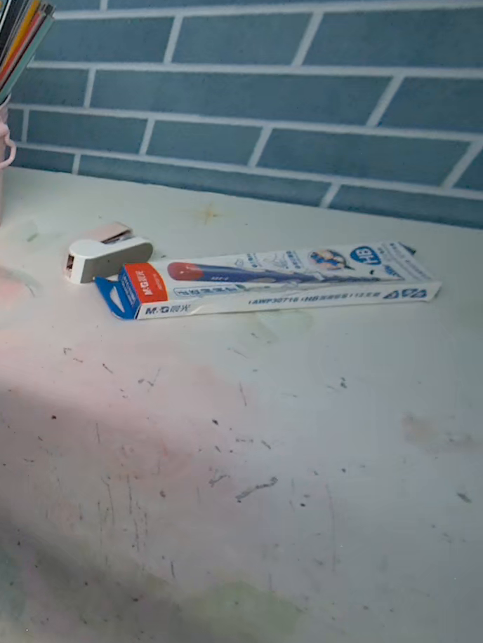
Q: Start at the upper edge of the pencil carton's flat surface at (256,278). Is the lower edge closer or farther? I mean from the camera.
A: Closer
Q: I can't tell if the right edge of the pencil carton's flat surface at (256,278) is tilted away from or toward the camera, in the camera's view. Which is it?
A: Away
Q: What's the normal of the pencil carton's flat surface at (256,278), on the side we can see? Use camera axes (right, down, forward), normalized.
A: x=0.33, y=-0.69, z=-0.64
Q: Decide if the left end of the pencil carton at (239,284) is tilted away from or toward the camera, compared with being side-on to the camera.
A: Toward
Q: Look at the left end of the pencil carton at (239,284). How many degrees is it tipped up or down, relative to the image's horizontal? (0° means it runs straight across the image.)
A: 5° down
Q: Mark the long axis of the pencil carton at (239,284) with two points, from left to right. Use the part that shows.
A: (97,297) and (441,266)
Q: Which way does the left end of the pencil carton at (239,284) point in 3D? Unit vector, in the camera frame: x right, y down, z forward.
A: x=-0.87, y=0.05, z=-0.49
